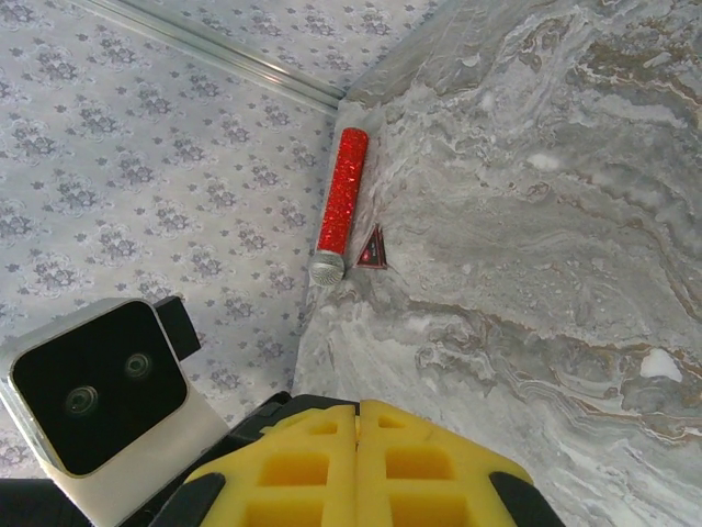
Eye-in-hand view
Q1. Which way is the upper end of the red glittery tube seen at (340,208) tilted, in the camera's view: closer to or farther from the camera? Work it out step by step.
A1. Ends: upper (355,128); lower (325,285)
Axis, lower to upper (right, down, forward): (0.18, -0.97, 0.18)
Result: Farther

